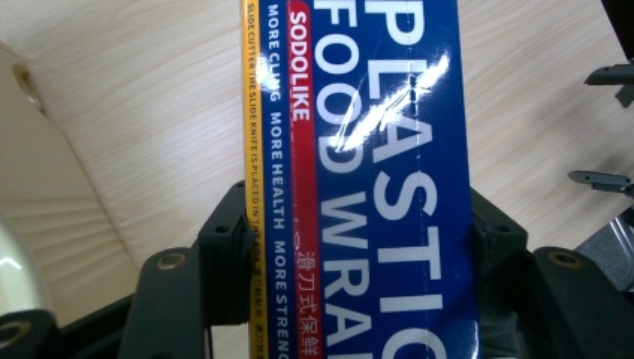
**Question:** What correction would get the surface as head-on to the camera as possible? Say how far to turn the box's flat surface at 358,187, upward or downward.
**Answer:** turn it 3° down

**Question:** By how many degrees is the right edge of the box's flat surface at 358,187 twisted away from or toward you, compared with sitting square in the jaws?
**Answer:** 1° away

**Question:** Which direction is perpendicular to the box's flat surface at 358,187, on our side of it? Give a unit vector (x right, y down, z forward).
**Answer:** [0.02, -0.07, -1.00]

